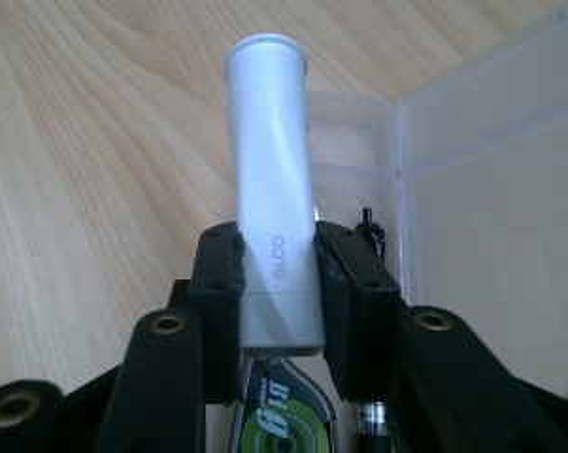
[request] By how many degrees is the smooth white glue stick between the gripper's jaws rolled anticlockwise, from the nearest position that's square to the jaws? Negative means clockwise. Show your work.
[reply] Ends: upper (264, 34); lower (285, 355)
Axis, lower to upper (right, down, forward): (-0.07, -0.95, 0.30)
Fingers: (-0.10, -0.31, 0.95)
Result: 3
